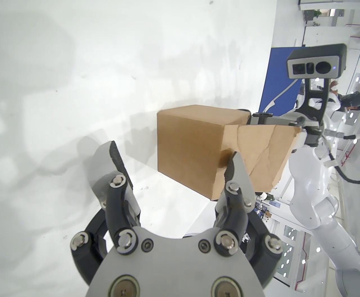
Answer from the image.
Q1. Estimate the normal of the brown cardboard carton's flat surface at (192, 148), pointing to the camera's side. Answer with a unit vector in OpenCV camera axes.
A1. x=-0.65, y=0.25, z=-0.72

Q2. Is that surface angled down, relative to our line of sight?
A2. Yep

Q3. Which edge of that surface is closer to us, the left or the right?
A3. Right

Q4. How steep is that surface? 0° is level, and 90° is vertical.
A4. 89 degrees

